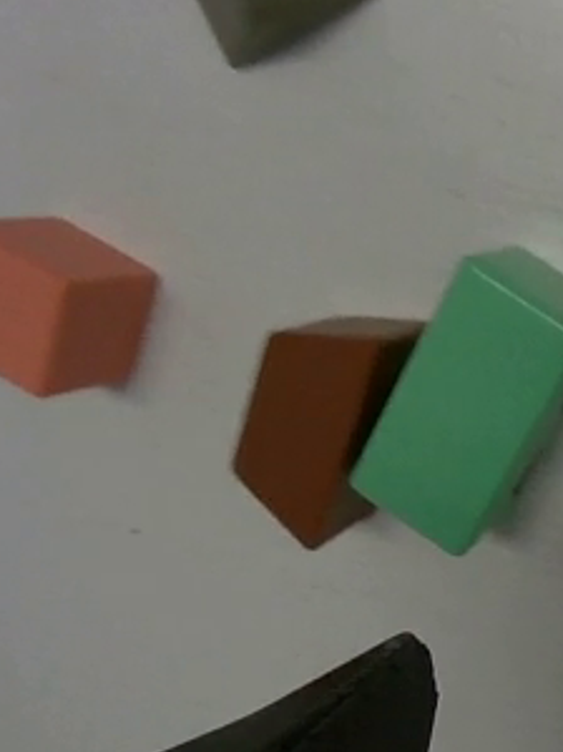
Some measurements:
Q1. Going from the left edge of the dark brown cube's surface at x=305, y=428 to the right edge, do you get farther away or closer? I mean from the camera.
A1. closer

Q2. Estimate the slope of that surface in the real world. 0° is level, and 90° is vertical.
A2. 1 degree

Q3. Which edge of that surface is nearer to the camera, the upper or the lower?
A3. the upper edge

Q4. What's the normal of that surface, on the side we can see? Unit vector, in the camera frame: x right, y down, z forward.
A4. x=-0.51, y=0.20, z=-0.84

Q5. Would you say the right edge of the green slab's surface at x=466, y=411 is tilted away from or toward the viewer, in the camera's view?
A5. toward the viewer

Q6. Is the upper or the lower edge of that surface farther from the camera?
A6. the lower edge

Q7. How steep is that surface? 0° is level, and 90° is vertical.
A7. 1 degree

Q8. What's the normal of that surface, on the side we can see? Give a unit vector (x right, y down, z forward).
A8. x=-0.51, y=0.19, z=-0.84

